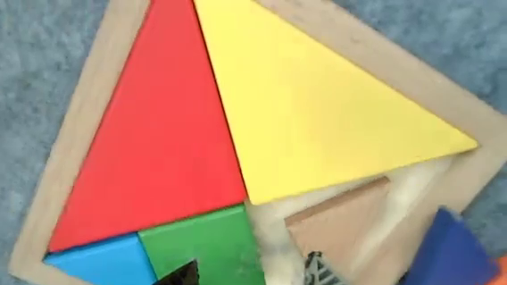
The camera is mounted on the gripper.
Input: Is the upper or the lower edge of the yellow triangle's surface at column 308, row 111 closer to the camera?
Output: The upper edge
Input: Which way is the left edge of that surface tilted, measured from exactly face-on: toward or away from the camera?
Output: Toward the camera
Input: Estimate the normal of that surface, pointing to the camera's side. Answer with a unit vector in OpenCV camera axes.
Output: x=0.08, y=0.27, z=-0.96
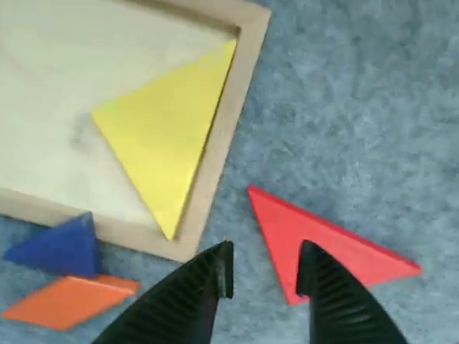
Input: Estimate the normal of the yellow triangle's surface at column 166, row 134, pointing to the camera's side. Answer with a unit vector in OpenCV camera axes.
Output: x=-0.08, y=0.28, z=-0.96
